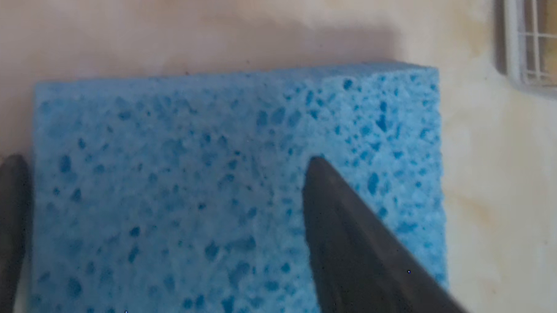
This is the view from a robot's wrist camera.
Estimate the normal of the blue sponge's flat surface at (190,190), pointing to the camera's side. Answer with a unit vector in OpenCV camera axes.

x=0.56, y=0.31, z=-0.77

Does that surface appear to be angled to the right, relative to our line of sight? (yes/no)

Yes

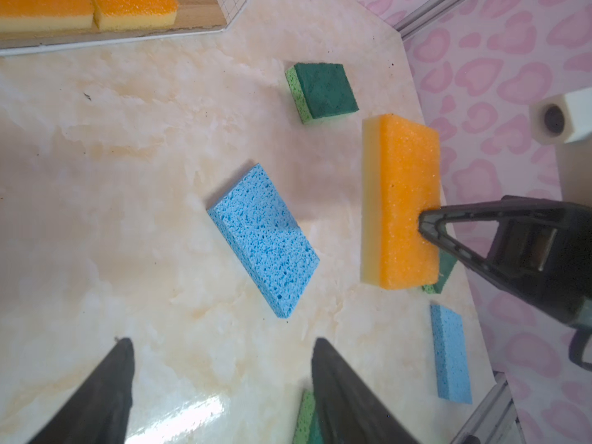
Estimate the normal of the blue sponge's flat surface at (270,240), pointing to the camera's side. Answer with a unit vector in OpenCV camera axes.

x=0.74, y=-0.17, z=-0.66

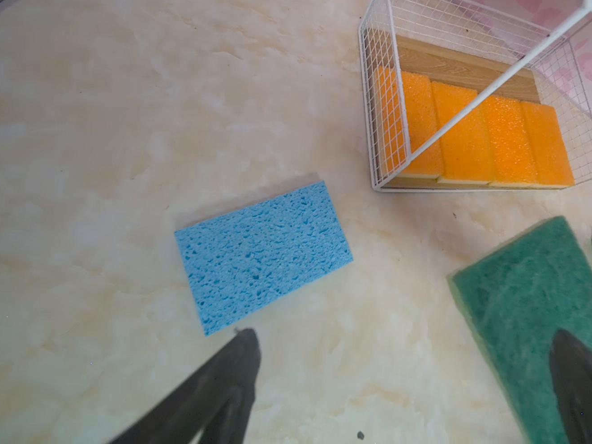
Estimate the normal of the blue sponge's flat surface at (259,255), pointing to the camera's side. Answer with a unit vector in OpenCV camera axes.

x=0.12, y=-0.18, z=-0.97

